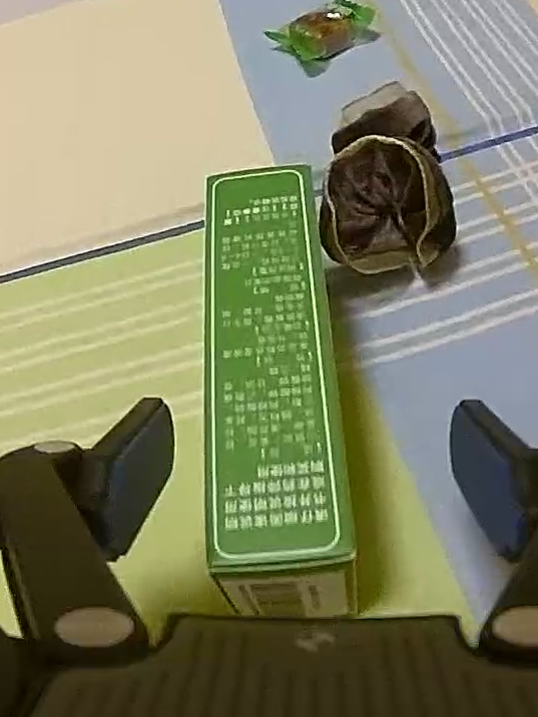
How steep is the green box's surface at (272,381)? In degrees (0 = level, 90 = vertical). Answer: 3°.
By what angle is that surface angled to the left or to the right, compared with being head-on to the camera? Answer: To the left by 8°.
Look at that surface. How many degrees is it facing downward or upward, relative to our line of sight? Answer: Upward by 30°.
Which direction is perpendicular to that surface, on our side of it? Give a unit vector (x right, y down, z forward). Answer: [-0.12, -0.53, -0.84]
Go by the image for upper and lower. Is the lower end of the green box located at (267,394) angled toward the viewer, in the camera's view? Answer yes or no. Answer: Yes.
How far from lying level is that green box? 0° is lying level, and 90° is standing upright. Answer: 3°.
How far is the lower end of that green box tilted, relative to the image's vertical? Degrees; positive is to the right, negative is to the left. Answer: 4
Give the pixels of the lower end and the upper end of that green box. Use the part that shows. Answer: (285,620) and (253,166)
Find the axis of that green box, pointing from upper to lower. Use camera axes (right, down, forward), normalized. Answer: [0.06, 0.85, -0.53]
